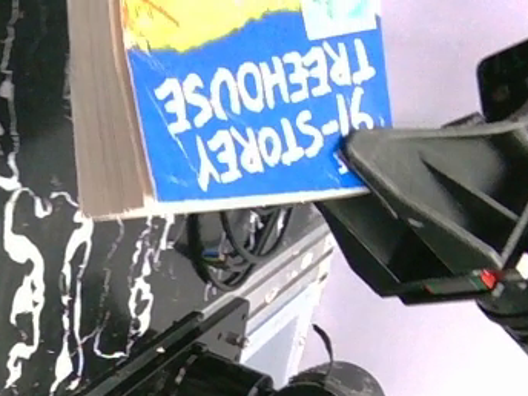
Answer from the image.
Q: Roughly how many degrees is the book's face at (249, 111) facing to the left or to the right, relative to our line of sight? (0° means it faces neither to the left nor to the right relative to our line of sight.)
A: 41° right.
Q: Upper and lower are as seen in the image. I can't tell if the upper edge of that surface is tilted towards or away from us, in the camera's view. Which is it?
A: Away.
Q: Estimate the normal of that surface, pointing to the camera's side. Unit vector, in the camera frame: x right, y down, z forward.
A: x=0.65, y=-0.21, z=-0.73
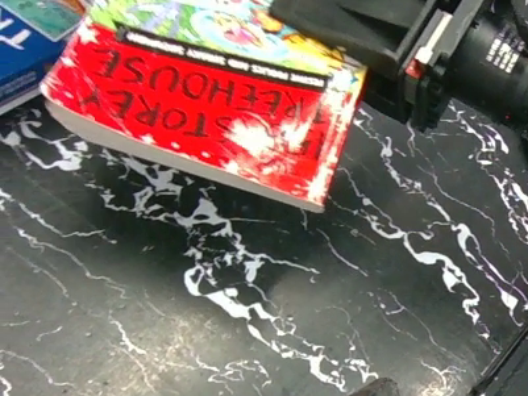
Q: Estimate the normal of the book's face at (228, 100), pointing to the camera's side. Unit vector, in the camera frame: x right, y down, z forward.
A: x=-0.12, y=-0.32, z=-0.94
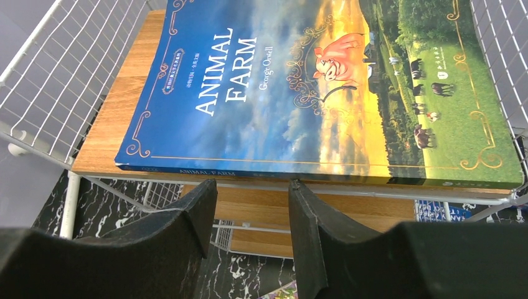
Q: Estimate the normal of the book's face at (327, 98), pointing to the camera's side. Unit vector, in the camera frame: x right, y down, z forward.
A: x=-0.18, y=-0.44, z=-0.88
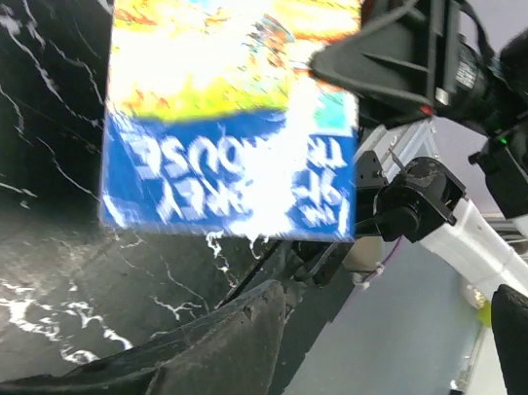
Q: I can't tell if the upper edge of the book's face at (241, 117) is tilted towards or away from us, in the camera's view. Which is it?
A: Away.
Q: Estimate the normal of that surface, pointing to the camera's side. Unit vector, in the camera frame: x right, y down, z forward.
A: x=0.23, y=-0.11, z=-0.97
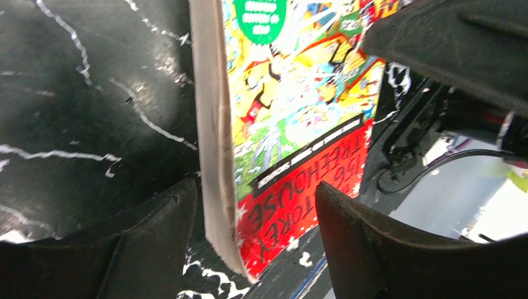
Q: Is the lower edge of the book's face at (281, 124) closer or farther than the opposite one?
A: Farther.
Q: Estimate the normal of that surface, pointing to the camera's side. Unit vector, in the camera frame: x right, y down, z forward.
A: x=0.66, y=0.28, z=-0.70
